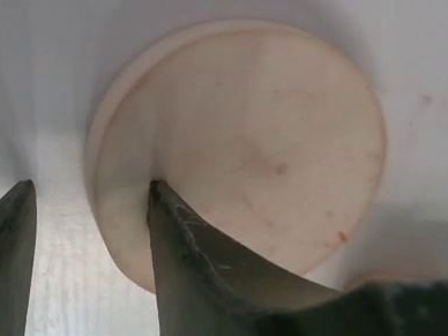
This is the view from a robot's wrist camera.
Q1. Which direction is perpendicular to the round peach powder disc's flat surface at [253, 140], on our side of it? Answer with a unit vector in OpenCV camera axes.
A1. (0.29, 0.45, -0.85)

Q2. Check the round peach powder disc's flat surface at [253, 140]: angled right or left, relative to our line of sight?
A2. right

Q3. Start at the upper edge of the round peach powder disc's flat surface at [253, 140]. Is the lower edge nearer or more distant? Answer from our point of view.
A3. more distant

